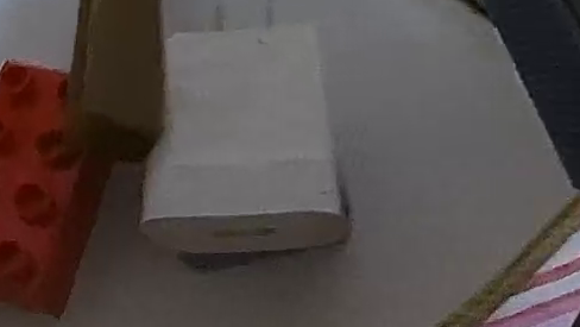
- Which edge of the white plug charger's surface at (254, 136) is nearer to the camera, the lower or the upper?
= The lower edge
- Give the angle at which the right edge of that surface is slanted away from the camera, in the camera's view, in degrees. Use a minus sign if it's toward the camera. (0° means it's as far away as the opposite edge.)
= -5
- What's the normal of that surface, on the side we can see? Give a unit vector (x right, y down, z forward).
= (-0.04, -0.43, -0.90)
